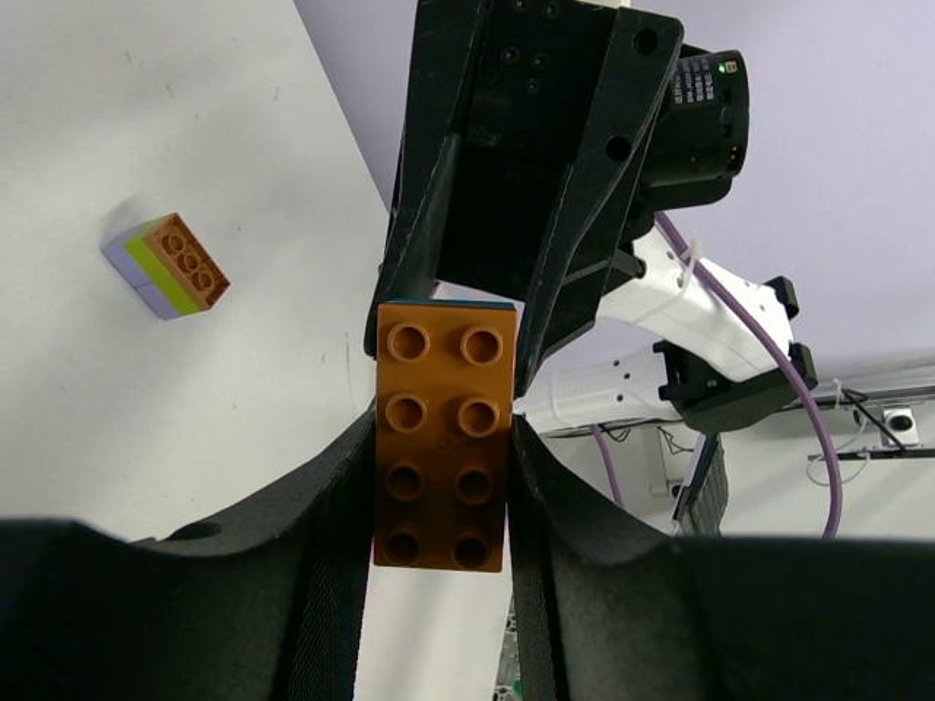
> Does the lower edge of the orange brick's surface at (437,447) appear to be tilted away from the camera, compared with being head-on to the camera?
Yes.
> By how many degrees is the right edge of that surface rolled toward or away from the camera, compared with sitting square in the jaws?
2 deg away from the camera.
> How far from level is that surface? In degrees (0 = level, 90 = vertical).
68 deg.
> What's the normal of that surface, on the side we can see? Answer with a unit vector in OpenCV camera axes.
(0.03, 0.09, -1.00)
